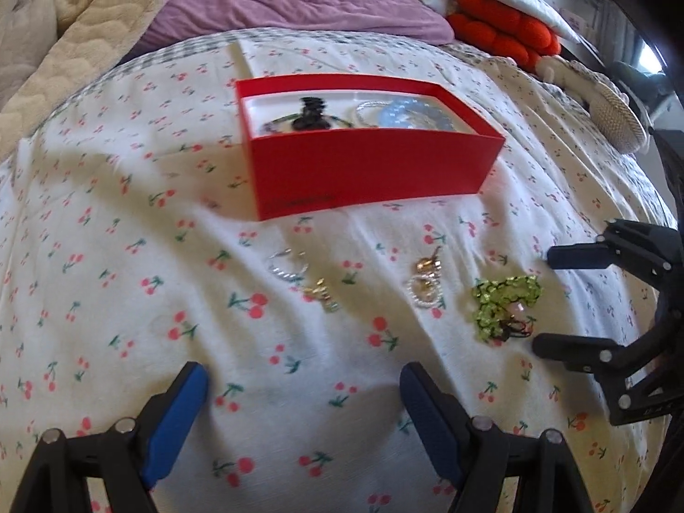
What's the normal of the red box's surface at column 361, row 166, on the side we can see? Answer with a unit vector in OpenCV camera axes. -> [0.33, 0.77, -0.55]
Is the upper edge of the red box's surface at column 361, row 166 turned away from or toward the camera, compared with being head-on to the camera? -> Toward
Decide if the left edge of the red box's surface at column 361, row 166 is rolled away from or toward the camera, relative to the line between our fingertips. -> Toward
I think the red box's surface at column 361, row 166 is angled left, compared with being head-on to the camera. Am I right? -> No
